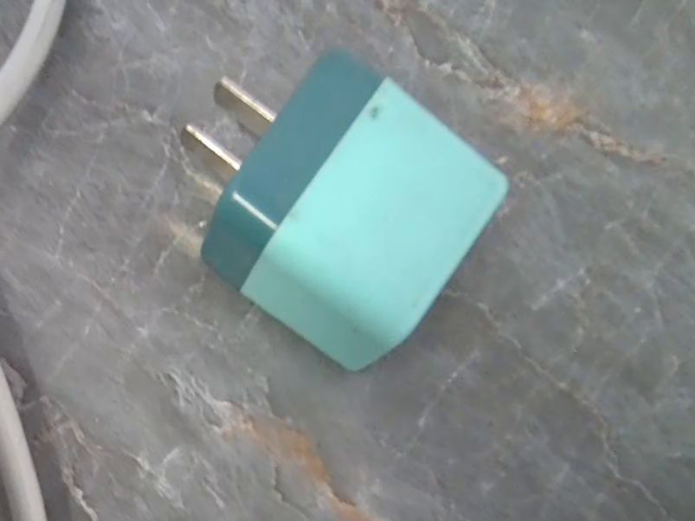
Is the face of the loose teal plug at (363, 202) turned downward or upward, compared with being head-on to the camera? Up
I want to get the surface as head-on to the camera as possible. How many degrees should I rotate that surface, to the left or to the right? Turn it left by 27 deg
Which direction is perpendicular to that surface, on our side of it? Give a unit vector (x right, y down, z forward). (0.39, -0.38, -0.84)
